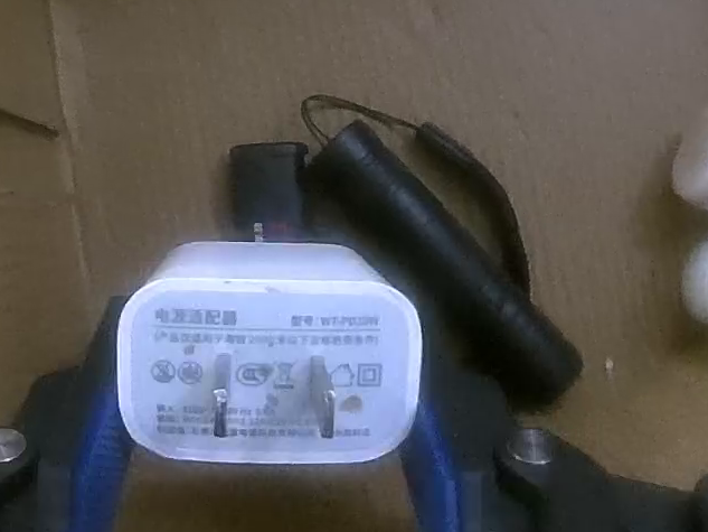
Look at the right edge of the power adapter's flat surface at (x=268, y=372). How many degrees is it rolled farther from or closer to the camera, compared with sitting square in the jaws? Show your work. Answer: Normal (right, down, forward): x=0.19, y=-0.03, z=-0.98
Line between the fingertips: x=0.99, y=-0.01, z=0.14
Result: Farther by 3 degrees.
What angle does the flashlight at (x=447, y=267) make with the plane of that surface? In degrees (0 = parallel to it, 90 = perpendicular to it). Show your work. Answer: Ends: upper (x=328, y=139); lower (x=563, y=395)
Axis, lower to upper (right, down, forward): x=-0.68, y=-0.73, z=-0.05
Other normal: x=0.19, y=-0.03, z=-0.98
Result: 3 degrees.
